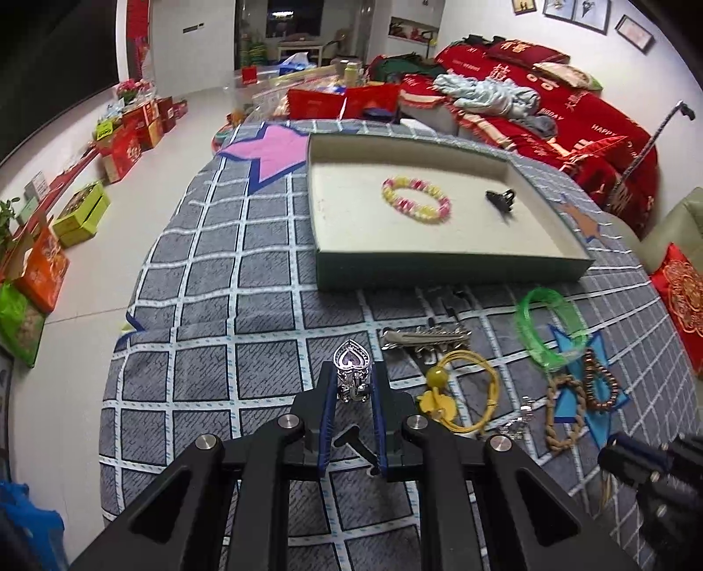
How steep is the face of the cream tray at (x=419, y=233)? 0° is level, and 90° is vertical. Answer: 1 degree.
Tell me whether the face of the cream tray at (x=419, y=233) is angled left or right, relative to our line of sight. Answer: Right.
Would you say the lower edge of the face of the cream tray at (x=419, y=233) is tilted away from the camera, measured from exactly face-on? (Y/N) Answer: N
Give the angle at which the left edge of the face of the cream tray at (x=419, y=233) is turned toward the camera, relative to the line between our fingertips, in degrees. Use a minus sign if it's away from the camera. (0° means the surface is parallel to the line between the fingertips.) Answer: 5
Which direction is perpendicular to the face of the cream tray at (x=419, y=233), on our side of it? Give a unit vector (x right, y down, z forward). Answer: x=0.10, y=-0.61, z=-0.79
